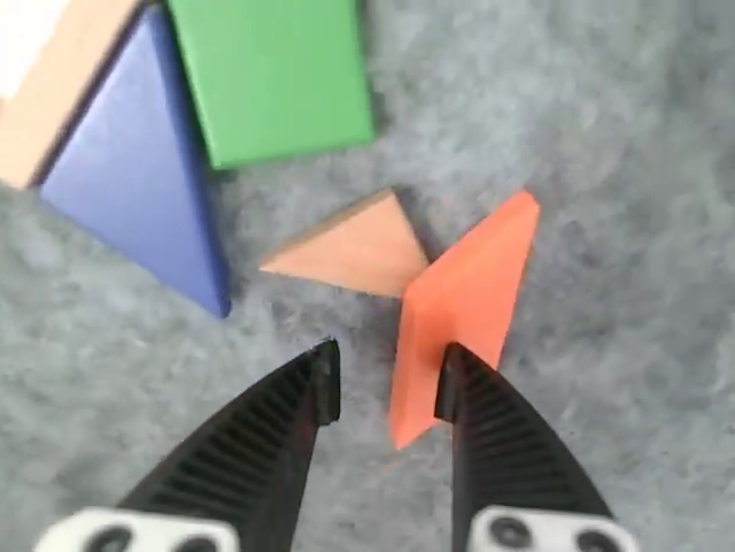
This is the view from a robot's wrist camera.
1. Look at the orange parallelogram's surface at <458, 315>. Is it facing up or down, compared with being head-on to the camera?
Down
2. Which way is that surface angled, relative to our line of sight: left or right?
Right
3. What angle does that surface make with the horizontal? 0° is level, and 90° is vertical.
21 deg
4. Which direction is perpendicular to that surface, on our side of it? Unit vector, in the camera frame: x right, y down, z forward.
(0.37, 0.45, -0.81)
